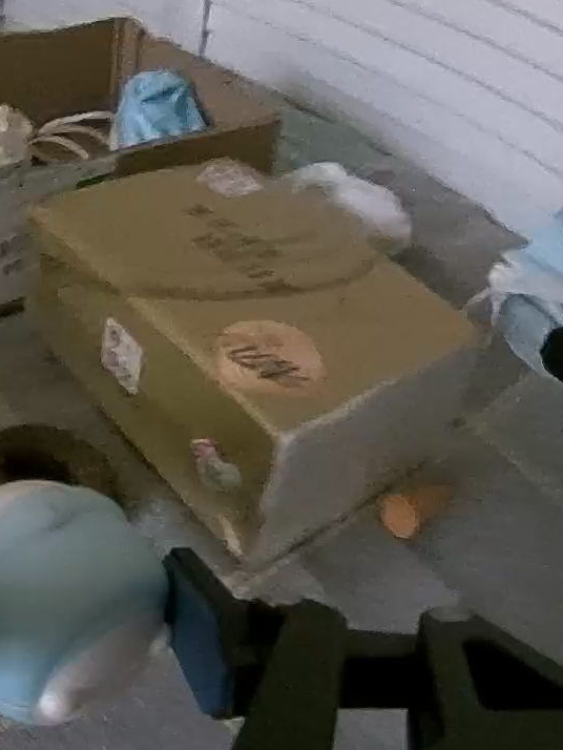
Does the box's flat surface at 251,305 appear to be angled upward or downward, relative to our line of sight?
up

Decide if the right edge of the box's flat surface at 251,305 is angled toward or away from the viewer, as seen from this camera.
away

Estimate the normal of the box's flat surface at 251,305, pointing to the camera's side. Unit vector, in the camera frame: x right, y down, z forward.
x=0.21, y=-0.73, z=-0.65

